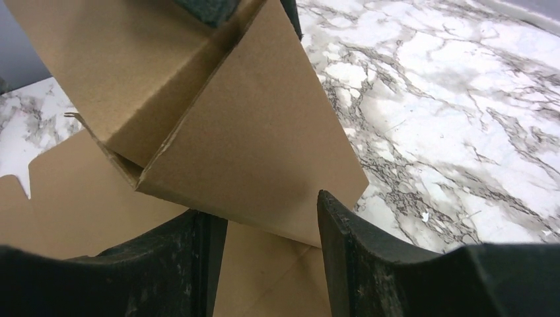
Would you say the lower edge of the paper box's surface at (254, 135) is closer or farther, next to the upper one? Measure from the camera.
Farther.
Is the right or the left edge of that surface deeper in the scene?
Right.
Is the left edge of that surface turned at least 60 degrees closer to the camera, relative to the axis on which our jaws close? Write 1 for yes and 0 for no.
0
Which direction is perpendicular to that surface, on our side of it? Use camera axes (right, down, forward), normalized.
(0.75, 0.38, -0.54)
